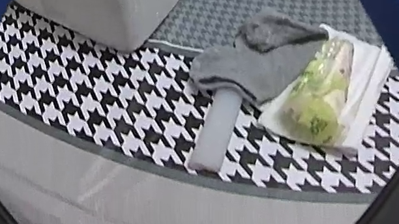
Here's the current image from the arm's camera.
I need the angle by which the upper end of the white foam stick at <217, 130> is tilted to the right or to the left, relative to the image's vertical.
19° to the right.
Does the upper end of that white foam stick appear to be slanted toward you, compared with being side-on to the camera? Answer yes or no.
No.
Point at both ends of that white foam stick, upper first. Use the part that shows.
<231, 87> and <201, 172>
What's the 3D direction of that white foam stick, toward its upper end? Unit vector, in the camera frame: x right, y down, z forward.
[0.29, -0.83, 0.48]
